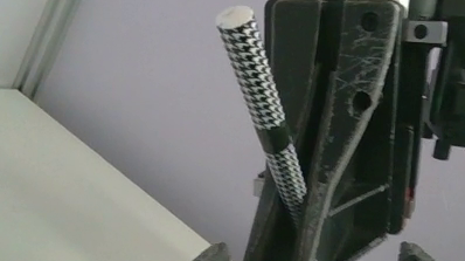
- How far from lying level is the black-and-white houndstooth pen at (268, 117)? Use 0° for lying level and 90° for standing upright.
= 38°.
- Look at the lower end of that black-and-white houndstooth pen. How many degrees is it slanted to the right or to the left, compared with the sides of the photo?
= To the right by 18°.
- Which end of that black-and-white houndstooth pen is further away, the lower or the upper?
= The lower end.
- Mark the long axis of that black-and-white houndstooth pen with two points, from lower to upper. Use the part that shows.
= (301, 220) and (233, 6)
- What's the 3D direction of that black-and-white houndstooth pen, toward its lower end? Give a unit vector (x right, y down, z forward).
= x=0.28, y=0.68, z=0.68
